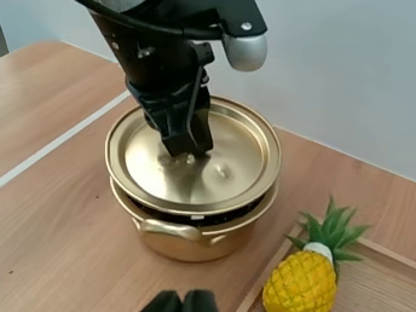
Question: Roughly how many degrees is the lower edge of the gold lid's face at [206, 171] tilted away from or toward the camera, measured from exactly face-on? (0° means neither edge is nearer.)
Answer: toward by 46°

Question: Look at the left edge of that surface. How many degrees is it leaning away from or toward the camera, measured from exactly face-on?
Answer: toward by 8°

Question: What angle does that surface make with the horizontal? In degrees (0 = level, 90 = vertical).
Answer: 5°

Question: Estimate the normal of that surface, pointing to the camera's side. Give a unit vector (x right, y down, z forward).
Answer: [0.10, -0.74, -0.67]

